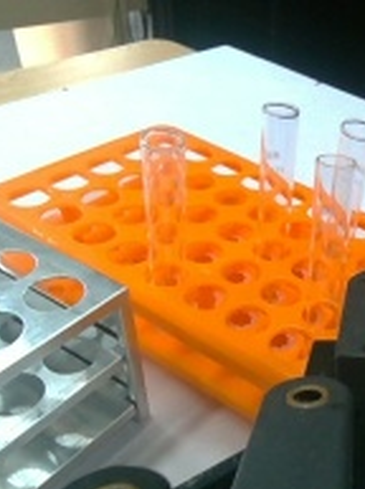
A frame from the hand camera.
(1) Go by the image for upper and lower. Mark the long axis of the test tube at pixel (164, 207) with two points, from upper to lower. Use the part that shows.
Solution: (163, 127) and (165, 285)
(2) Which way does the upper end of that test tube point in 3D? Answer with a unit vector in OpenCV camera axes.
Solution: [0.02, -0.75, -0.66]
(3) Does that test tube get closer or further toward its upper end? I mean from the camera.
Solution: Closer
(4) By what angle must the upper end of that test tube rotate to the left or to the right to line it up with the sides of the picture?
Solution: Turn it 1° right
